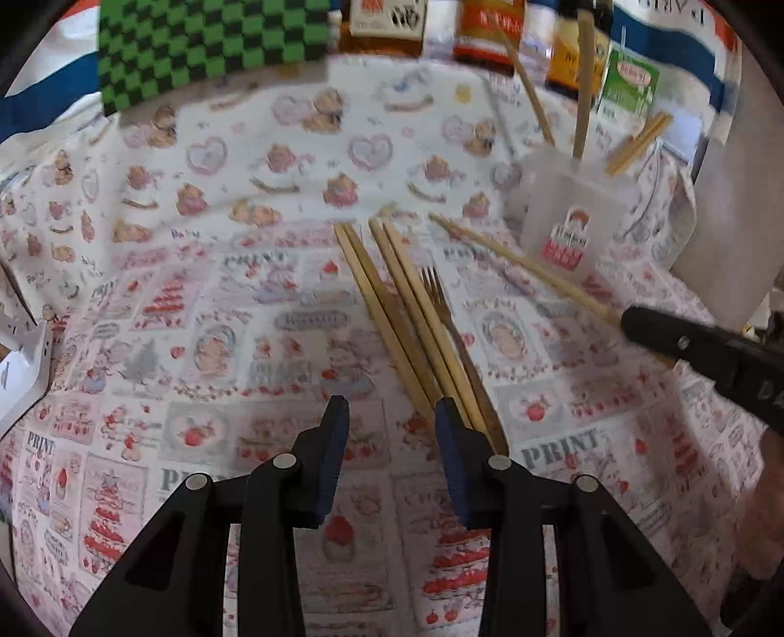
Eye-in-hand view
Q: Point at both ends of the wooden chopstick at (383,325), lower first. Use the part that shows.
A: (431,425) and (336,224)
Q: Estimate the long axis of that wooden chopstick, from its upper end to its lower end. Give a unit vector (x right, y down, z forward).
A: x=0.35, y=0.70, z=-0.62
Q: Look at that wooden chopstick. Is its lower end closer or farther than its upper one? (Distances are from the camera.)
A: Closer.
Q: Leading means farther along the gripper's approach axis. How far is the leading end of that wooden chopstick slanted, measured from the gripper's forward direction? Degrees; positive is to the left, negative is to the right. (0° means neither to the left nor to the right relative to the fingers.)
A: 24
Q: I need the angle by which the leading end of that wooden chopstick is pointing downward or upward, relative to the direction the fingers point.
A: 34 degrees upward.
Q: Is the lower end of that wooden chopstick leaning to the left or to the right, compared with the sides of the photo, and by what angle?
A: 25 degrees to the right.
